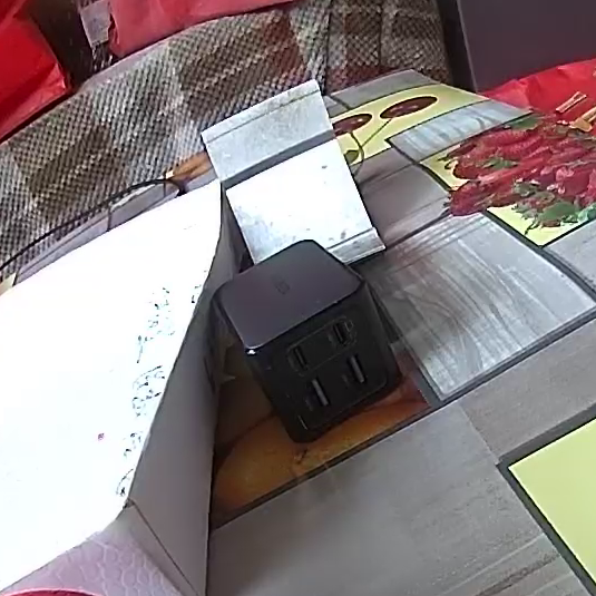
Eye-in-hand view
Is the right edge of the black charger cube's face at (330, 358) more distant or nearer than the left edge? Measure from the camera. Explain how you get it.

Normal (right, down, forward): [0.25, 0.26, -0.93]
Result: more distant

